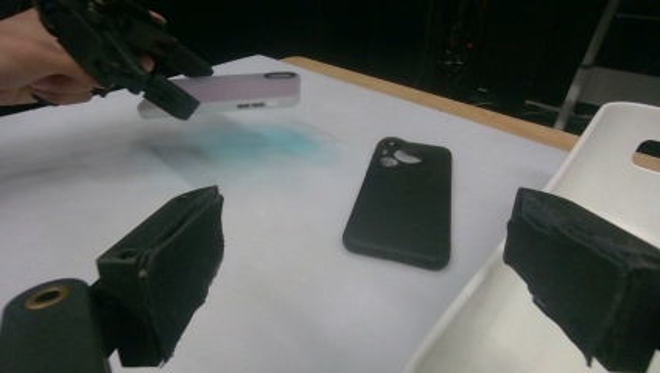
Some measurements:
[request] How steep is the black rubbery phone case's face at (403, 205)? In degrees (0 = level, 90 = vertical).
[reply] 0°
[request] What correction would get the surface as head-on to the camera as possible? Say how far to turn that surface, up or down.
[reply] Turn it 50° down
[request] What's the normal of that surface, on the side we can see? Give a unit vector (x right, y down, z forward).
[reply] (-0.01, -0.80, -0.60)
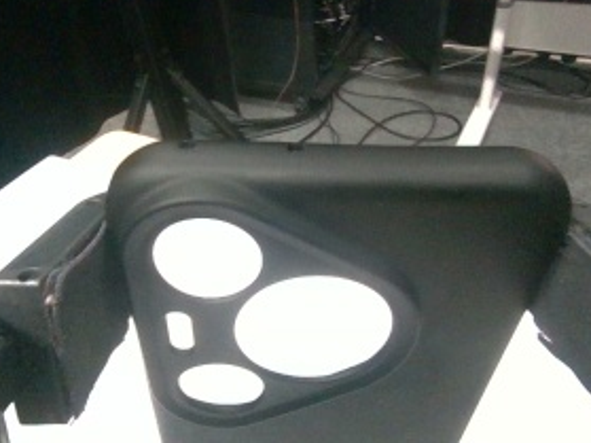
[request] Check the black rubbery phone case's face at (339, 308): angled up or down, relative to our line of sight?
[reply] Down
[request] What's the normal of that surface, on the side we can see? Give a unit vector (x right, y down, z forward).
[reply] (0.05, 0.50, -0.86)
